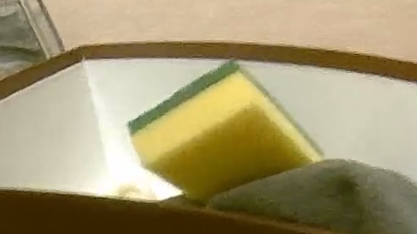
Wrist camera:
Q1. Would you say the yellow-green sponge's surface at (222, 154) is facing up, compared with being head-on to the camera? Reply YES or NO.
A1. NO

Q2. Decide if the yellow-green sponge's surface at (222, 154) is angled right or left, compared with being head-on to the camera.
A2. Right

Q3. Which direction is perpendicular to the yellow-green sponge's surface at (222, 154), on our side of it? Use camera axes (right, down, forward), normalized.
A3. x=0.24, y=0.63, z=-0.74

